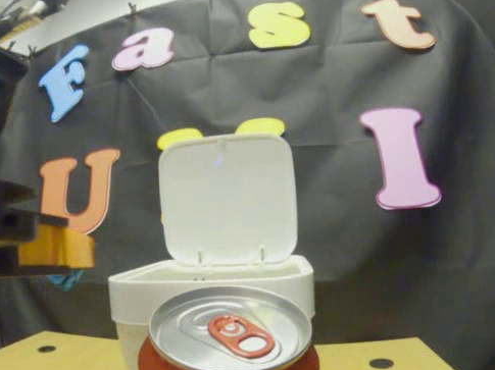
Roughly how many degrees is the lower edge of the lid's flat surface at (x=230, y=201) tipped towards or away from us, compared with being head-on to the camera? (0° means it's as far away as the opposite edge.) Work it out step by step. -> Normal (right, down, forward): (-0.15, -0.10, -0.98)
Result: towards by 3 deg
